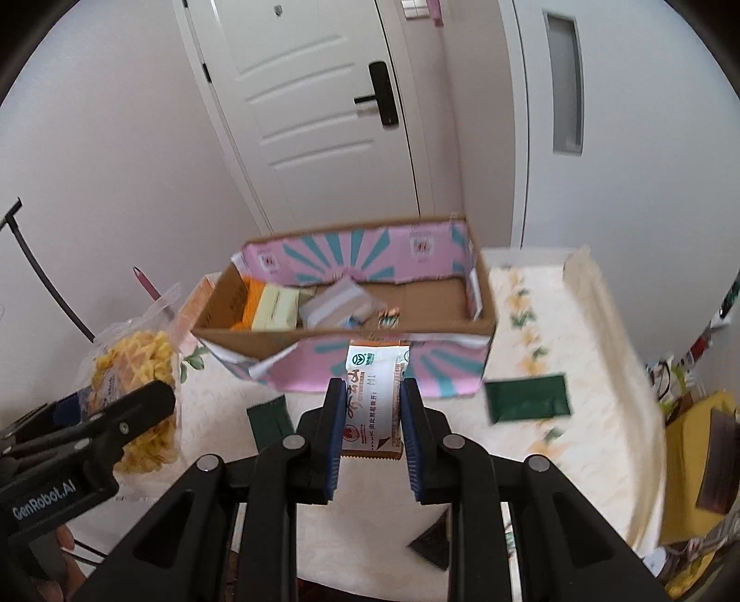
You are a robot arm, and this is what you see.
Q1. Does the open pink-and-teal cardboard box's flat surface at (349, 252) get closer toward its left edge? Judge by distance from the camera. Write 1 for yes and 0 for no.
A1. 0

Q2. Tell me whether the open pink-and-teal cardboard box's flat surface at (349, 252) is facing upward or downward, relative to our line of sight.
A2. down

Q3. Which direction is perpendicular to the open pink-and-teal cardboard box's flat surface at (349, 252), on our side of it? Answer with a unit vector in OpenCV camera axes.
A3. [-0.16, 0.68, -0.72]

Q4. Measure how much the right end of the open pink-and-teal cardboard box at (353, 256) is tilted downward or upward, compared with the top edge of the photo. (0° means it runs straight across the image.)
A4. up by 5 deg

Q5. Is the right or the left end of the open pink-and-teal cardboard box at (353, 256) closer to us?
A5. right

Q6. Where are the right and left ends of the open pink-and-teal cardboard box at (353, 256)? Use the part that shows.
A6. (473, 249) and (234, 271)

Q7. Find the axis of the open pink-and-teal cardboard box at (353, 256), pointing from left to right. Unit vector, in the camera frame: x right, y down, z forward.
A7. [0.96, -0.04, -0.26]

